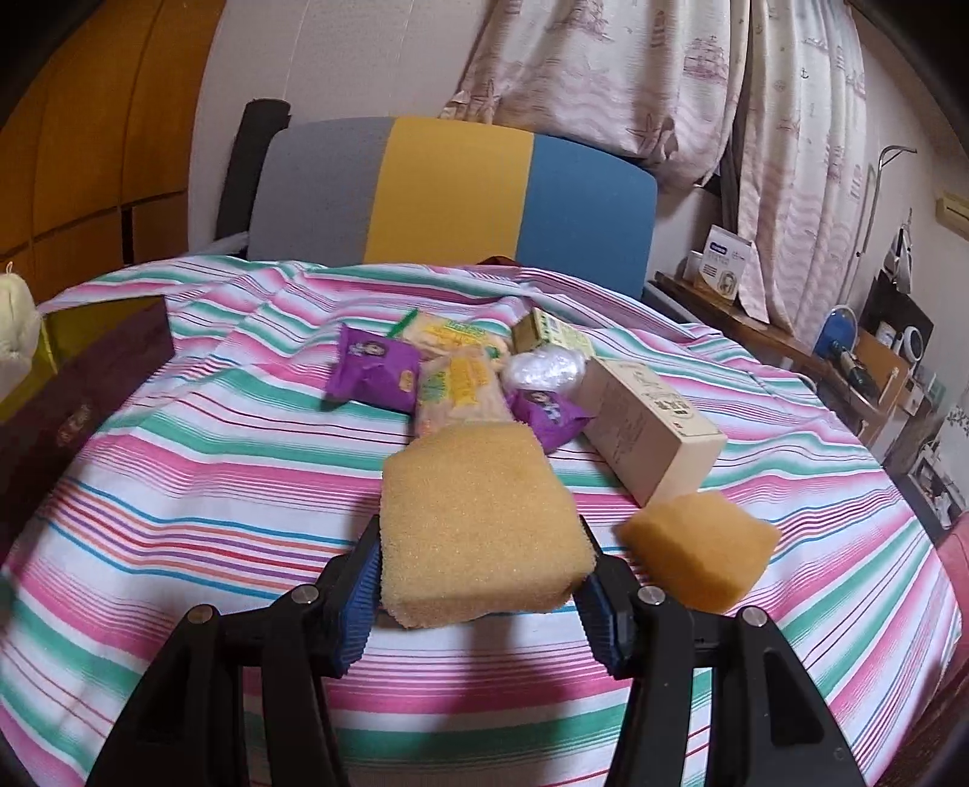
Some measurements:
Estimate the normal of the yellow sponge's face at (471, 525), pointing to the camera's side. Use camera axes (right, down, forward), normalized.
x=-0.09, y=-0.82, z=-0.57

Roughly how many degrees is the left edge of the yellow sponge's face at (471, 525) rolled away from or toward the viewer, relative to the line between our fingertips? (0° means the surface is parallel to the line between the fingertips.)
Away from the viewer by 6°.

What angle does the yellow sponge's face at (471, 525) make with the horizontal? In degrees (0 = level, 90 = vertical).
17°.

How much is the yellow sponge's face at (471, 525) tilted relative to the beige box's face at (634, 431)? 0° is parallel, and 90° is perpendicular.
68°.

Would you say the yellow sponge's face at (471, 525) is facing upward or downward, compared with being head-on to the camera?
Upward.

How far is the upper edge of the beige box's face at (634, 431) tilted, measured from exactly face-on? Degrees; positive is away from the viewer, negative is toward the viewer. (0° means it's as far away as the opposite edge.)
1

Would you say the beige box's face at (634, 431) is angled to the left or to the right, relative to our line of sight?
To the left.

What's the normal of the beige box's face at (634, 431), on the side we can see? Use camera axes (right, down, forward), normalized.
x=-0.90, y=-0.05, z=-0.43

